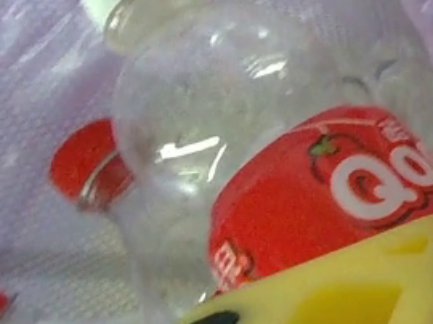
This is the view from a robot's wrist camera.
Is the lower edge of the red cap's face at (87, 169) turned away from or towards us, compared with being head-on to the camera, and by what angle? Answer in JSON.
{"direction": "towards", "degrees": 6}
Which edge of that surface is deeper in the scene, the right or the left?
The left edge.
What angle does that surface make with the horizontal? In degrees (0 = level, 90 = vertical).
26 deg.
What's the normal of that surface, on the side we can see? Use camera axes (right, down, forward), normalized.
[-0.54, -0.07, -0.84]
